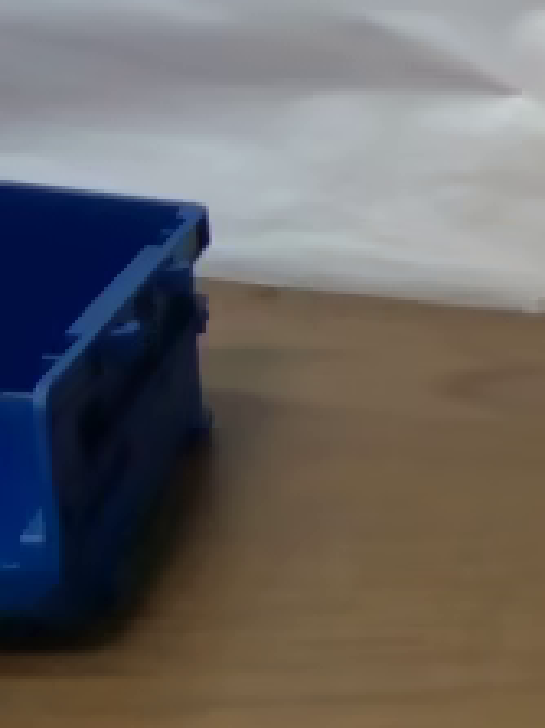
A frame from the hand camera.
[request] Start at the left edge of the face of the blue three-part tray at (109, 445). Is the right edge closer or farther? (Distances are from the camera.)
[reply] farther
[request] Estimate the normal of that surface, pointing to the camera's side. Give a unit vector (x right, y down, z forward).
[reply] (0.98, 0.08, -0.18)
